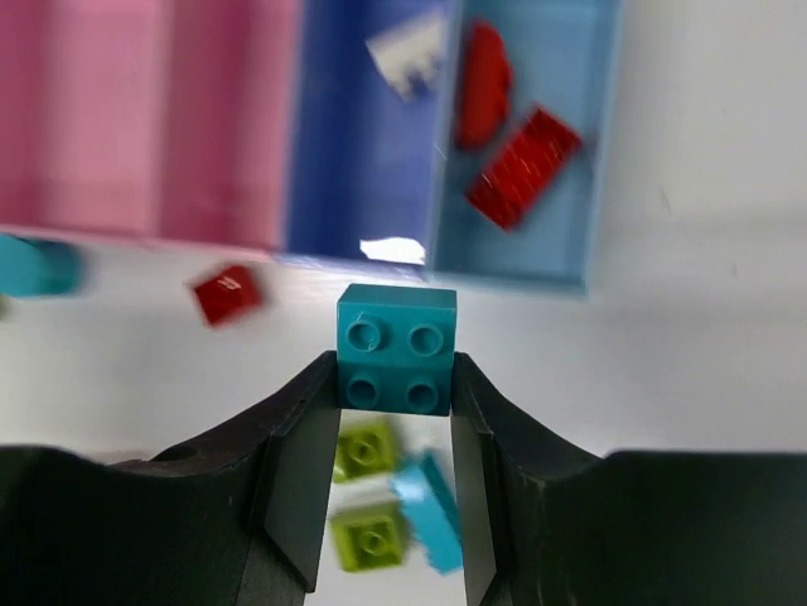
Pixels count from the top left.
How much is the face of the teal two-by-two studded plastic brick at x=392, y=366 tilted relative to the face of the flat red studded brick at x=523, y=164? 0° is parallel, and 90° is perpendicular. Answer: 11°
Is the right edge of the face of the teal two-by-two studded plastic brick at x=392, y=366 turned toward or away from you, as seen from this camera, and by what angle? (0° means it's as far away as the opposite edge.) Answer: 9° toward
